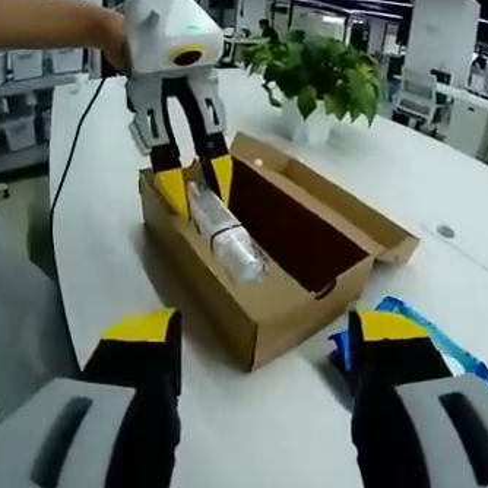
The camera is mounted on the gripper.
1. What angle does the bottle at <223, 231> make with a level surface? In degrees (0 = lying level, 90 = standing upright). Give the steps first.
Ends: upper <190, 182>; lower <258, 279>
Axis, lower to upper (right, down, forward): x=-0.47, y=-0.63, z=0.62
Up: x=0.06, y=-0.76, z=-0.65
Result: 3 degrees
